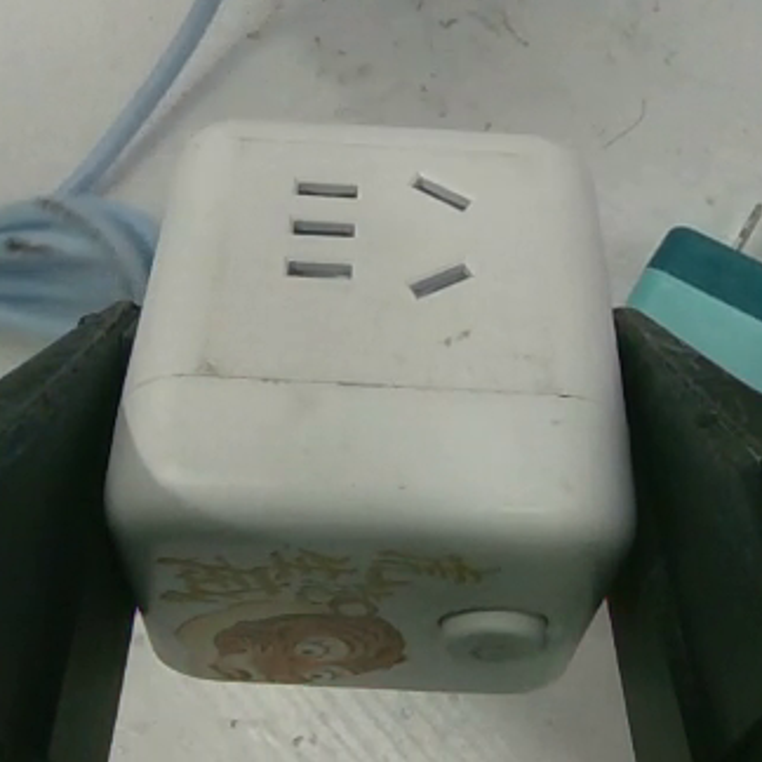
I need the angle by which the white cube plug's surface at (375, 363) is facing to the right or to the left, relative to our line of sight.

right by 4 degrees

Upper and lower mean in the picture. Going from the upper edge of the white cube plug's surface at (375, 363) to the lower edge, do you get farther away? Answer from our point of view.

no

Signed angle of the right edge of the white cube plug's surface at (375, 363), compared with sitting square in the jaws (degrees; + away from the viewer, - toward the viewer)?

4

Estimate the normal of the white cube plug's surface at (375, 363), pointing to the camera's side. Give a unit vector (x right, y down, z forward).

[0.06, -0.50, -0.86]

